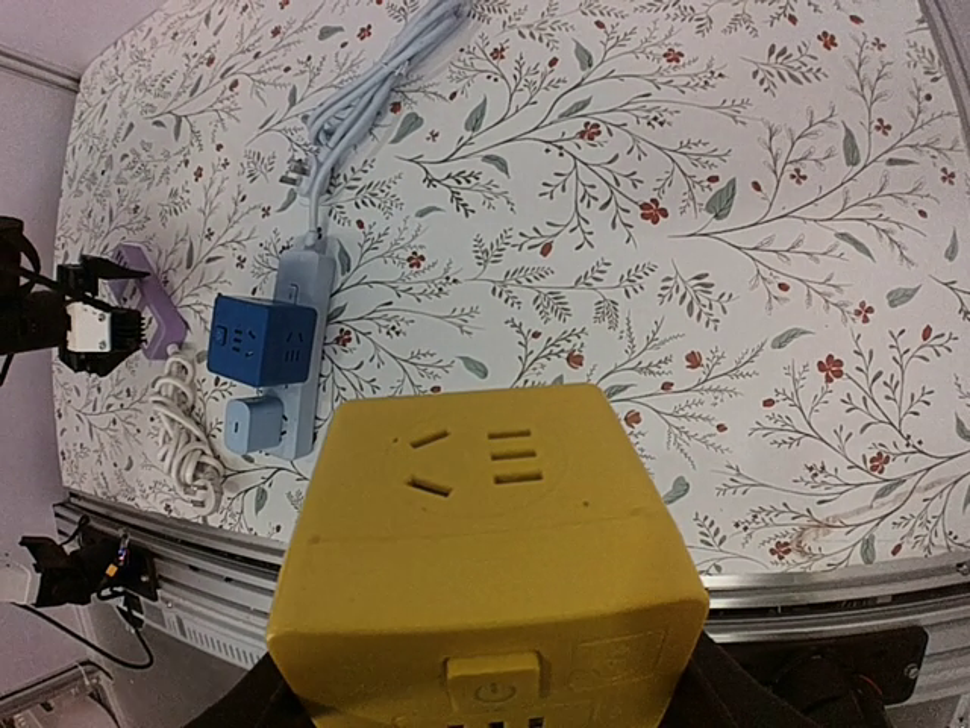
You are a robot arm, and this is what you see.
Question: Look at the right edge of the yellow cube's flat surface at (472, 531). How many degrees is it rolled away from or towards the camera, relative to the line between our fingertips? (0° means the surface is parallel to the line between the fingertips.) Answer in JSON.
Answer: {"direction": "towards", "degrees": 1}

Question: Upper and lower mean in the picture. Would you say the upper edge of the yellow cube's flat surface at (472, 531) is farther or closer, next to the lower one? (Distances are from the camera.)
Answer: Farther.

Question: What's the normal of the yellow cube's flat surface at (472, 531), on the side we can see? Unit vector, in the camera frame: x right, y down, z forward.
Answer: x=-0.05, y=-0.88, z=-0.48

